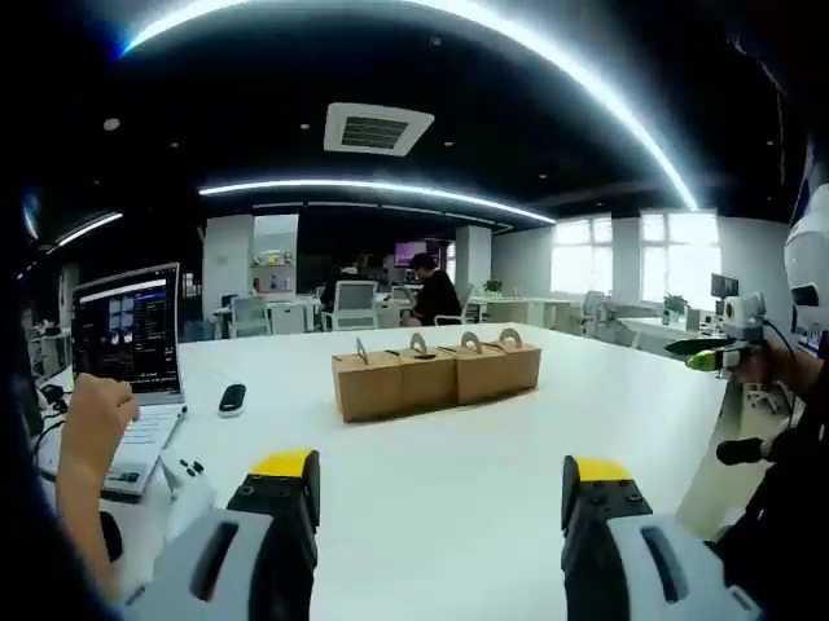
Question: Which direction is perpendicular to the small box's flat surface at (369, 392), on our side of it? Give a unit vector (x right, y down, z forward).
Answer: (0.37, 0.10, -0.92)

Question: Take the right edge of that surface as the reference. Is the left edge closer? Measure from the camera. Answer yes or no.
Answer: Yes.

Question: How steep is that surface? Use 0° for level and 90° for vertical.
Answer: 89 degrees.

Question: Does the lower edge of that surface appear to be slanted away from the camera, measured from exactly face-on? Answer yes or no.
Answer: Yes.

